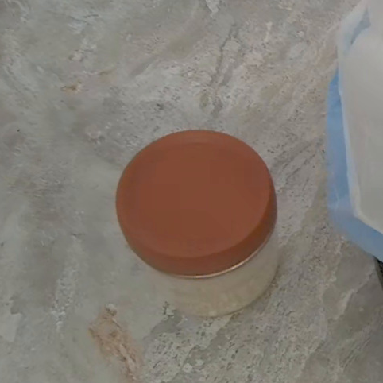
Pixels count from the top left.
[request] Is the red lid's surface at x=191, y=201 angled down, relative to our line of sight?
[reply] No.
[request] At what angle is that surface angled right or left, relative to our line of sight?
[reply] Left by 10°.
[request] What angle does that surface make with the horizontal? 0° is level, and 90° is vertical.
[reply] 5°.
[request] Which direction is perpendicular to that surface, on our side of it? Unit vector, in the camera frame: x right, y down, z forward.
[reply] [-0.16, -0.39, -0.91]
